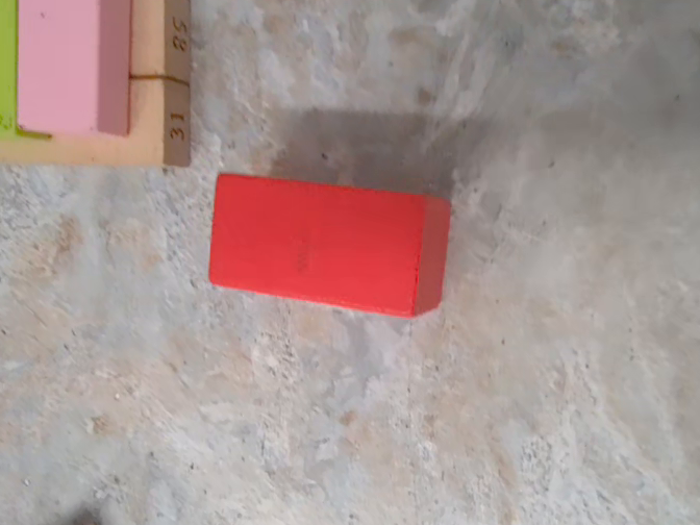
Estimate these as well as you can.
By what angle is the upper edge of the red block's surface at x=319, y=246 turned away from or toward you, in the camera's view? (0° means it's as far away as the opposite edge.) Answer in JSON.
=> {"direction": "toward", "degrees": 2}
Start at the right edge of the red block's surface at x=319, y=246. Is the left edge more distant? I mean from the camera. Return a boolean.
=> true
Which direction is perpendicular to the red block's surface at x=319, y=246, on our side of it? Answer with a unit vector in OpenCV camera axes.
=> (-0.35, 0.06, -0.93)
